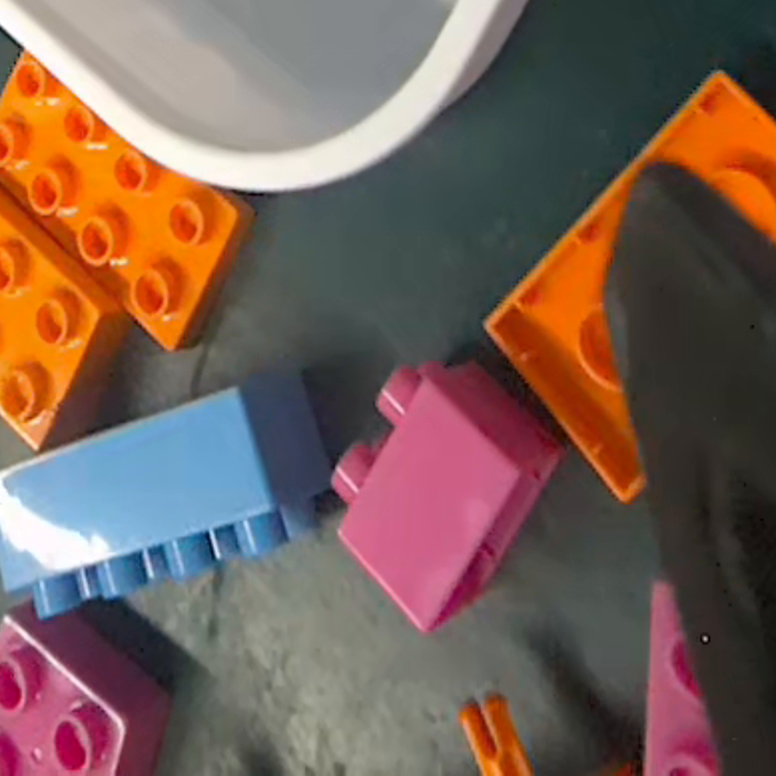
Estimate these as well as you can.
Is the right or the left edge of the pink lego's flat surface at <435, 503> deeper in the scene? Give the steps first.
Normal (right, down, forward): [-0.31, 0.12, -0.94]
Result: the left edge
